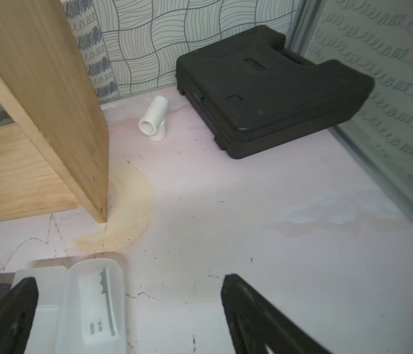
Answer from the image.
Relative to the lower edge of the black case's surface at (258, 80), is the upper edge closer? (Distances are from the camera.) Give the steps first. Normal (right, down, forward): x=0.07, y=-0.57, z=-0.82
Result: No
